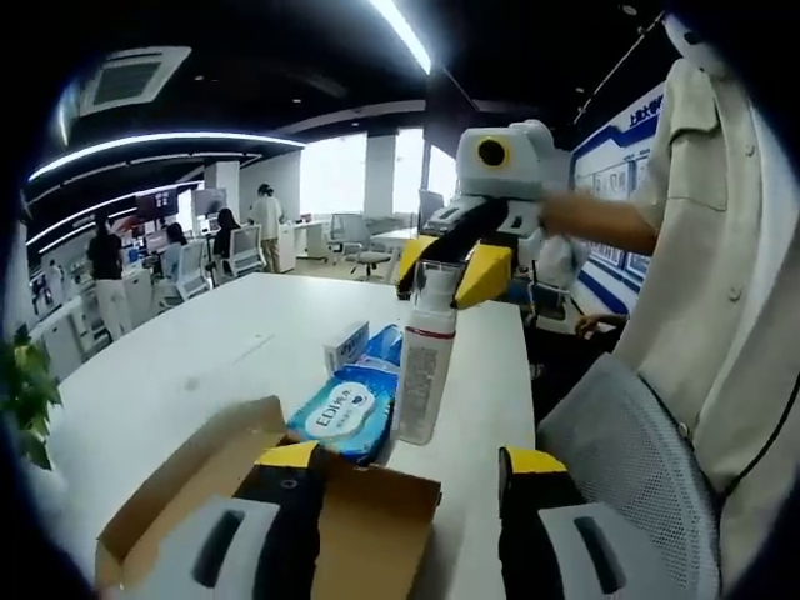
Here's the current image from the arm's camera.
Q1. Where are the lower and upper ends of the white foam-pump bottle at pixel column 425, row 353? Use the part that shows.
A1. column 408, row 442 and column 441, row 263

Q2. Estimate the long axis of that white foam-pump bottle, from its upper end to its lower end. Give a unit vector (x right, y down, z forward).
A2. [-0.14, 0.98, 0.15]

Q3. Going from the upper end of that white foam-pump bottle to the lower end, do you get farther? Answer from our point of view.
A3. Yep

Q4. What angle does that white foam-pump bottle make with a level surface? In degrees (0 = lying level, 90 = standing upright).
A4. 76°

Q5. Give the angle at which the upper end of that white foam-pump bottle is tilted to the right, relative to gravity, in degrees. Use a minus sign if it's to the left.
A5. 5

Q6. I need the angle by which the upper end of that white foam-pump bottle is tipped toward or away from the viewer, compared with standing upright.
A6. Away by 13°

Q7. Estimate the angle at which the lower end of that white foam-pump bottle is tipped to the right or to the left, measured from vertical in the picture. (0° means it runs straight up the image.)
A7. Left by 10°

